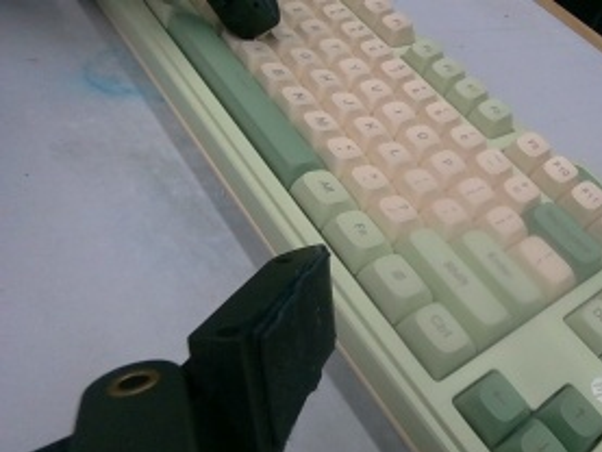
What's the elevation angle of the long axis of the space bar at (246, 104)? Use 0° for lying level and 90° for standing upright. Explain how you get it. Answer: Ends: upper (176, 12); lower (305, 180)
Axis, lower to upper (right, down, forward): x=-0.46, y=-0.67, z=0.58
Up: x=0.09, y=-0.68, z=-0.73
Result: 0°.
